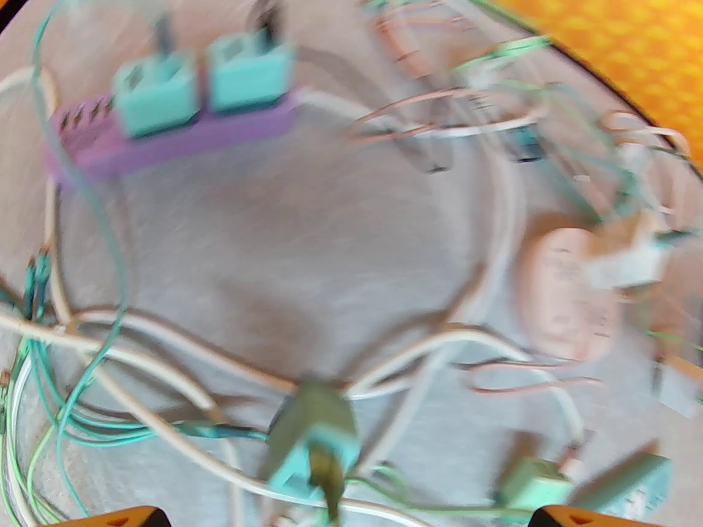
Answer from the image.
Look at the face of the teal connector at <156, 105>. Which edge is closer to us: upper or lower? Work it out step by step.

Normal (right, down, forward): (0.29, 0.94, -0.18)
Result: upper

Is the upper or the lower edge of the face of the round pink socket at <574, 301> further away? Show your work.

Normal (right, down, forward): (0.28, -0.20, -0.94)
Result: upper

